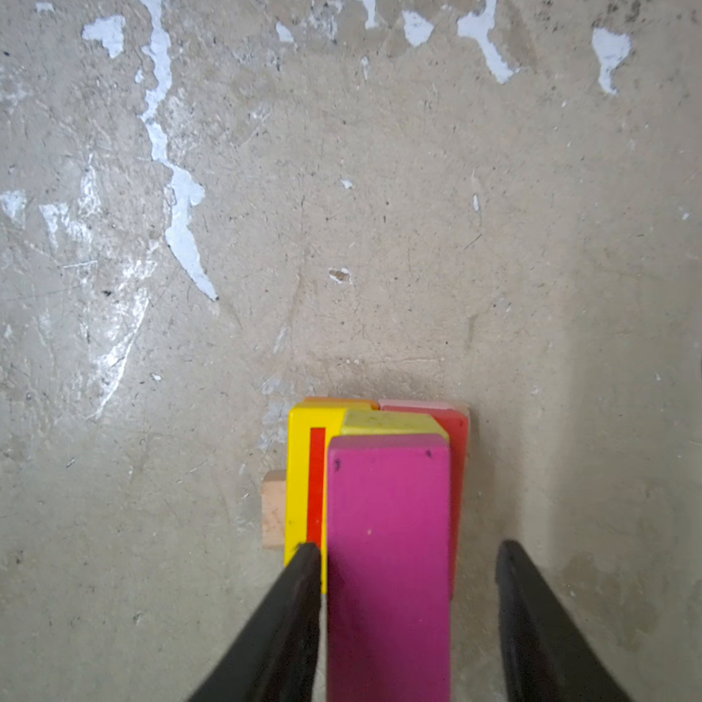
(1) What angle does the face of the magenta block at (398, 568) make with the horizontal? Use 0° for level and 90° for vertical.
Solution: 5 degrees
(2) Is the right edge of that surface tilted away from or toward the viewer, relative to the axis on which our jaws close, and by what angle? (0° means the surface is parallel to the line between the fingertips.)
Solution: 5 degrees away from the viewer
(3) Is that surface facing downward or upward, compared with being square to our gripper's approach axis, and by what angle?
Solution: 30 degrees upward
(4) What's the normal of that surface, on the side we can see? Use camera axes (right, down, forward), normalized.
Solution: [-0.04, -0.02, -1.00]
